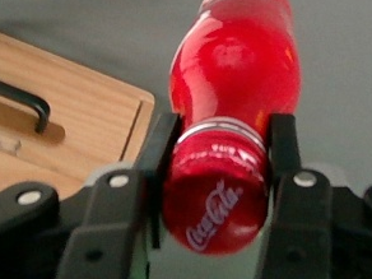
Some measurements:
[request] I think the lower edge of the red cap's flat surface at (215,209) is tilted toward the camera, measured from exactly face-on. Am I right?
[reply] Nope.
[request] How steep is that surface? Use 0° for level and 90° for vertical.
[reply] 12°.
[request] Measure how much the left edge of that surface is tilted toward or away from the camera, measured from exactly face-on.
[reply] 0°.
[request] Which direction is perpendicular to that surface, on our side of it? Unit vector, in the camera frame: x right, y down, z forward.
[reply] (-0.06, 0.47, -0.88)
